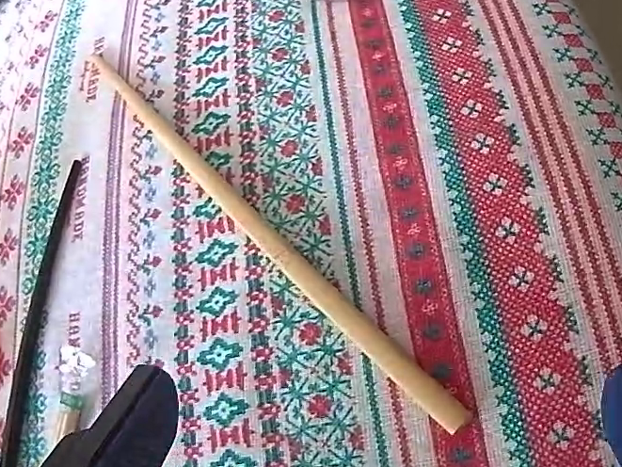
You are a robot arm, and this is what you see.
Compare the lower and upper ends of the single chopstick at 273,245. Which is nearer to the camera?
the lower end
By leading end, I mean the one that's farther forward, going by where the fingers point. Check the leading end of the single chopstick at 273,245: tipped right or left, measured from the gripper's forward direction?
left
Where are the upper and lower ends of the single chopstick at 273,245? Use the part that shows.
92,53 and 465,427
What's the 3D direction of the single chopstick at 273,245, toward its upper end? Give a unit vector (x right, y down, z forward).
(-0.62, -0.57, 0.54)
